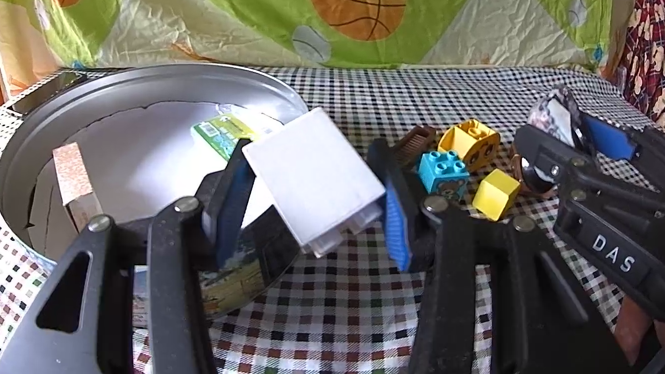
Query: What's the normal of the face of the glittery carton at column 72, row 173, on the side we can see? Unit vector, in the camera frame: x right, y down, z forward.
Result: [0.05, -0.72, -0.69]
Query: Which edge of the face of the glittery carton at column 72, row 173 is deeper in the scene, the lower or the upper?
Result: upper
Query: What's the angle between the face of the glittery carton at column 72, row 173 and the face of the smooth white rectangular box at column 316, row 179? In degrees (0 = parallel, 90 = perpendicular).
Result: 29°
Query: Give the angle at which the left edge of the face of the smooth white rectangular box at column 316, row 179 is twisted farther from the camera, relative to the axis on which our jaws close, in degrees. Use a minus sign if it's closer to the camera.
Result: 0
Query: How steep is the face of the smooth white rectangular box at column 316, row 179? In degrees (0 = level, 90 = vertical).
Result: 30°
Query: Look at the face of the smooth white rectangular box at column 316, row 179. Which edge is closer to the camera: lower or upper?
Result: lower
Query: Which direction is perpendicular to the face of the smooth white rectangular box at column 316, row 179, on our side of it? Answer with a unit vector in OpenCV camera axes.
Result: [0.08, -0.29, -0.96]
